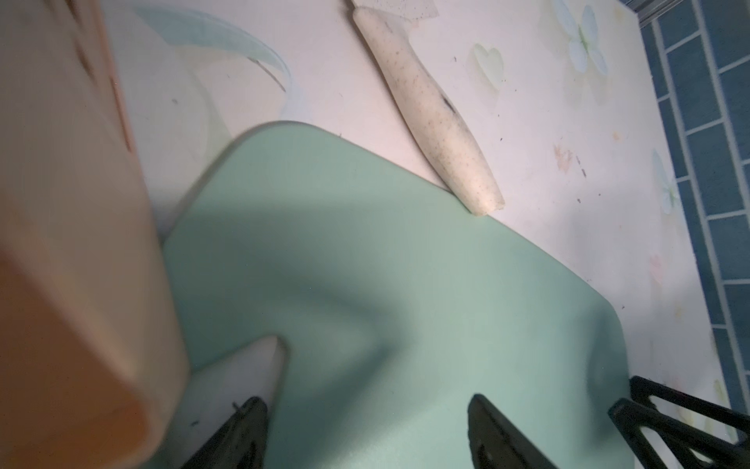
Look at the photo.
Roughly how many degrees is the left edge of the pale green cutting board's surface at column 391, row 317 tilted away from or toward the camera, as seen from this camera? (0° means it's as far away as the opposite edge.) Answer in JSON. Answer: {"direction": "toward", "degrees": 33}
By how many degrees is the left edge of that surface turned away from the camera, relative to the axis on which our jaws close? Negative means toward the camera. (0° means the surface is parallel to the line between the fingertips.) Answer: -28
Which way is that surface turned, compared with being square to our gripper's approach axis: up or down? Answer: Up.
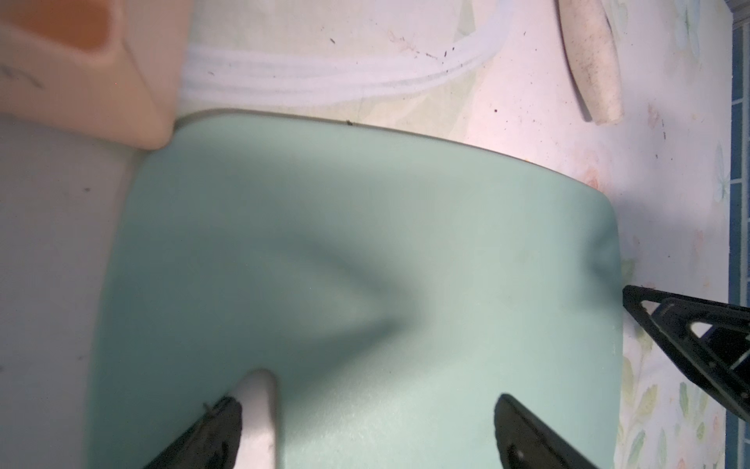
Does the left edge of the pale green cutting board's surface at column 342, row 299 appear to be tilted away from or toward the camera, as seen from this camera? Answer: Toward.
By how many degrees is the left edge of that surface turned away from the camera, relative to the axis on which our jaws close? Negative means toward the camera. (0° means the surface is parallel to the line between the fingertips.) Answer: -27
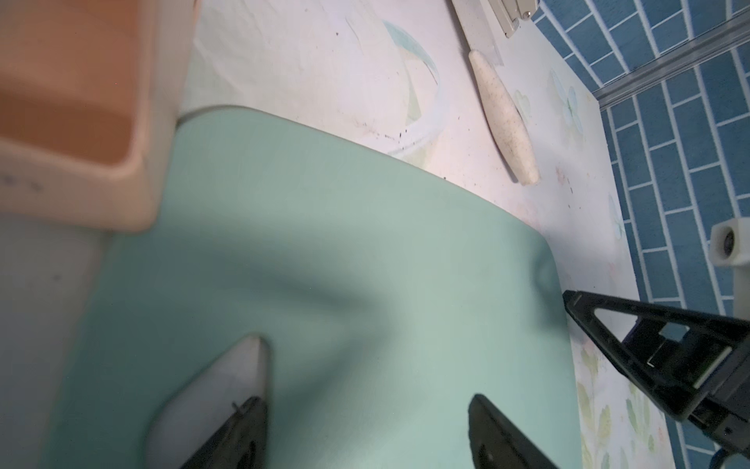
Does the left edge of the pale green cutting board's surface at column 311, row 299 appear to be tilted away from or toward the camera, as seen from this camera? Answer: Toward.
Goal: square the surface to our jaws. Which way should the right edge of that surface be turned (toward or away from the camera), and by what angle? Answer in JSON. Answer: {"turn": "toward", "degrees": 34}
